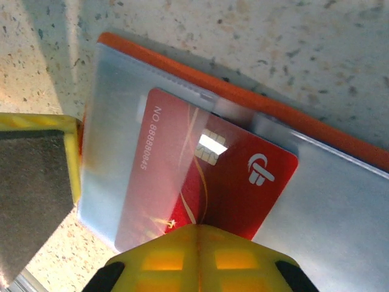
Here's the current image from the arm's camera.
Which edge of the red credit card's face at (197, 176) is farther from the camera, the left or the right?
the left edge
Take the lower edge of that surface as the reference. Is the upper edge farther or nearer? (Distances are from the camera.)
nearer
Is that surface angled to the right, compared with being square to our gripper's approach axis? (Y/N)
N
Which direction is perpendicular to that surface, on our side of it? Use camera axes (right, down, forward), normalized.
(-0.43, 0.27, -0.86)
